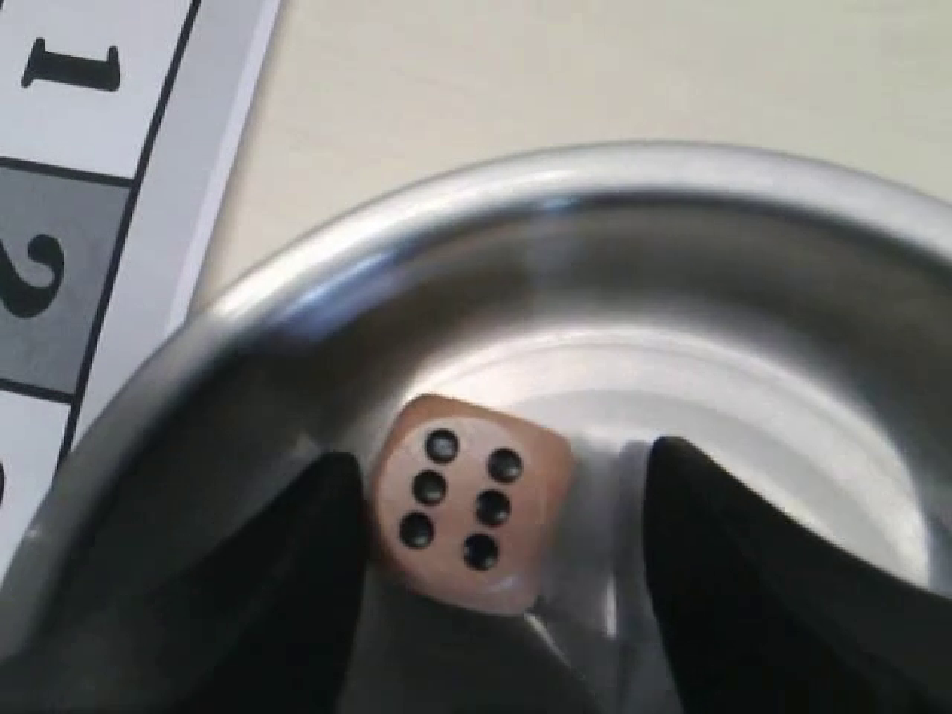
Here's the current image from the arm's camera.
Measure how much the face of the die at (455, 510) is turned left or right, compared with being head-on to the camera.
left by 5 degrees
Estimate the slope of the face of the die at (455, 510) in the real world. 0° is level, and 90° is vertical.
3 degrees
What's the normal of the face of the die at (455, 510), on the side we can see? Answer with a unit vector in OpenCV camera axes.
[-0.07, -0.10, -0.99]
